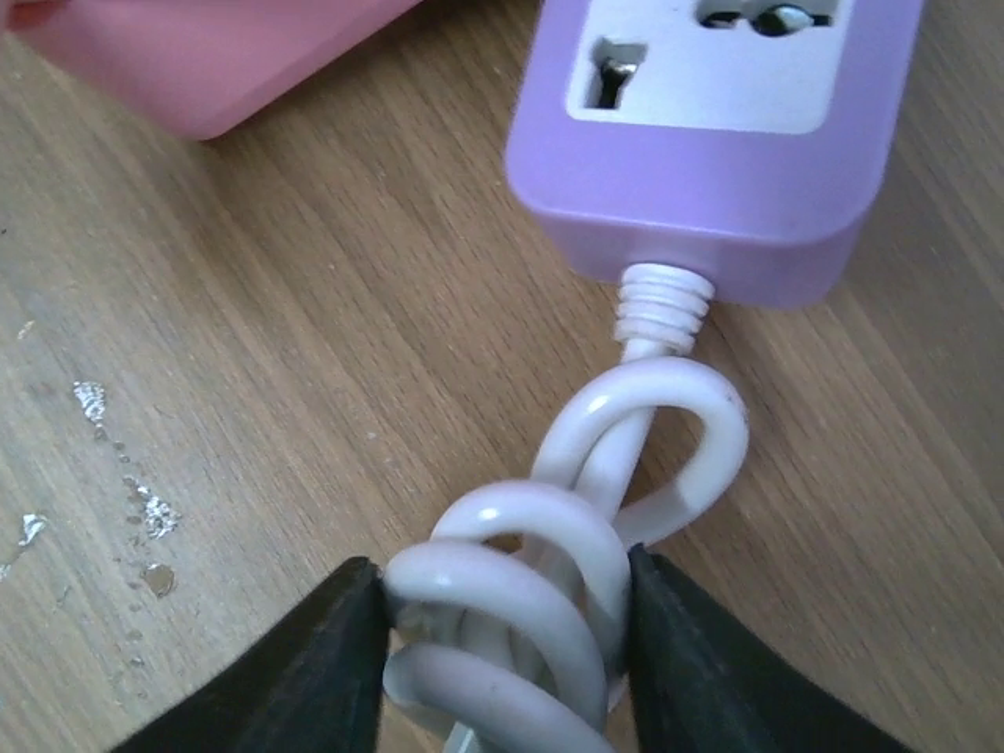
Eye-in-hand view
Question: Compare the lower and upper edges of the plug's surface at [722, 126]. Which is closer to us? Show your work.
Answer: Normal (right, down, forward): x=-0.29, y=-0.18, z=-0.94
Result: lower

